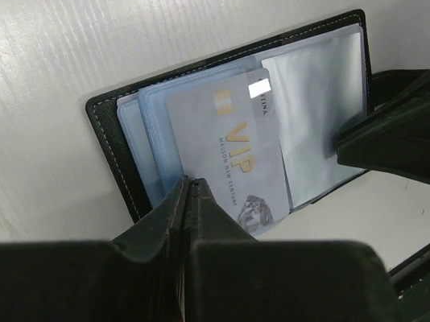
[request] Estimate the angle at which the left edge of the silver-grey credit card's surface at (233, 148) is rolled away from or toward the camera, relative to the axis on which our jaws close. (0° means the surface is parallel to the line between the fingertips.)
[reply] Toward by 25 deg.
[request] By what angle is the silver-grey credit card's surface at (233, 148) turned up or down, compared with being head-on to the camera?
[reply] Down by 13 deg.
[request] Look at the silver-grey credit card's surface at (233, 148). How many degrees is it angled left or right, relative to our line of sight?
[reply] Right by 30 deg.
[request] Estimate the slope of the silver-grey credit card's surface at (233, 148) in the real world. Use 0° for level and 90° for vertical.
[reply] 3 deg.
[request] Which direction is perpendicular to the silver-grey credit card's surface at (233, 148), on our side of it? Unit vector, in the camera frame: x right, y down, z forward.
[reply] [0.44, 0.23, -0.87]
